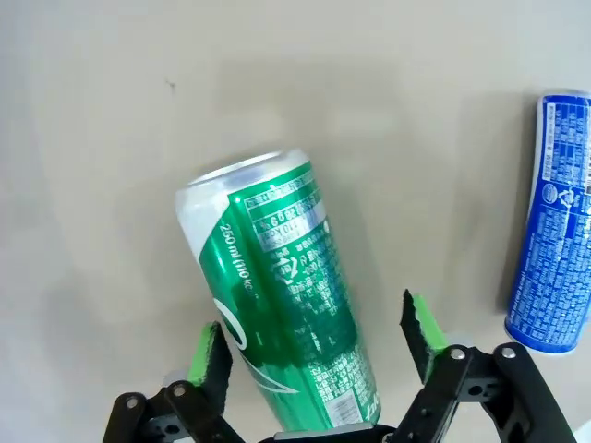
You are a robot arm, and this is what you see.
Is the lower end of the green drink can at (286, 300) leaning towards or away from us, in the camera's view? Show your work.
Ends: lower (343, 437); upper (234, 163)
Axis, upper to lower (right, down, forward): [0.32, 0.92, 0.21]
Result: Away from us.
